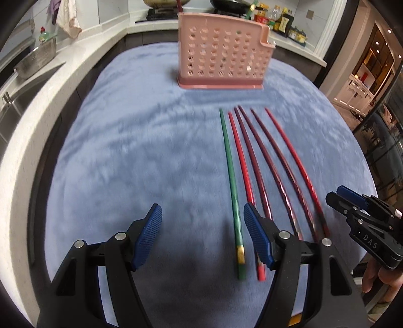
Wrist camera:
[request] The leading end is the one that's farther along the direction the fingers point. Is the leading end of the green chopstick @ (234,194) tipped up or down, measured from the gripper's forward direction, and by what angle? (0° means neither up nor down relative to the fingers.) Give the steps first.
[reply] Ends: upper (220,109); lower (241,279)
Axis, lower to upper (right, down, forward): x=-0.05, y=-0.88, z=0.48
Fingers: x=-0.01, y=-0.27, z=0.96
Result: 46° up
